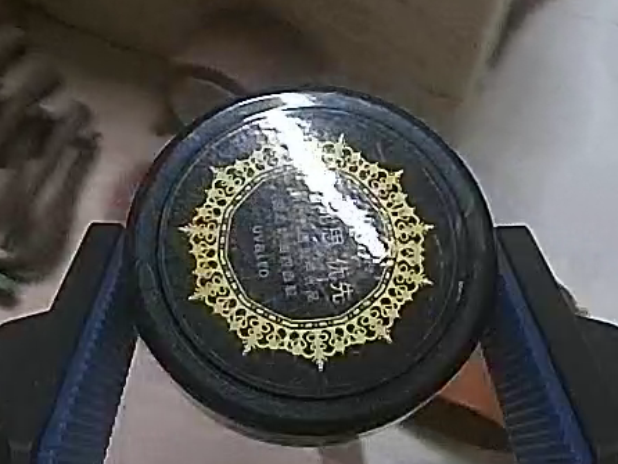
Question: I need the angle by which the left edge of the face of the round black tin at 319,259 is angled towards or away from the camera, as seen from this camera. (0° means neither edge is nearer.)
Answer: 4° towards.

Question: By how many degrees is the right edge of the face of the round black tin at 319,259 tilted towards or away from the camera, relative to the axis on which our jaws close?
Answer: 3° away.

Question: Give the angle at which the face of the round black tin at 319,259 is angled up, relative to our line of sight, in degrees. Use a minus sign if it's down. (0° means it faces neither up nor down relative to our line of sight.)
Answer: 18

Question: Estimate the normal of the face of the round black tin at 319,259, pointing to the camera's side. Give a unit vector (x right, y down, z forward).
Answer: x=0.05, y=-0.34, z=-0.94

